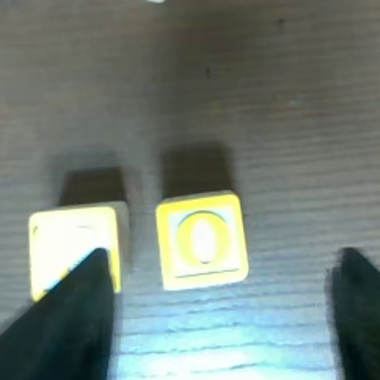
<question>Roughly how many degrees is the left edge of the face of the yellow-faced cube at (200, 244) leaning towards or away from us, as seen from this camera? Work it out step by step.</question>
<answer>Normal (right, down, forward): [-0.03, 0.02, -1.00]
Result: 1° away.</answer>
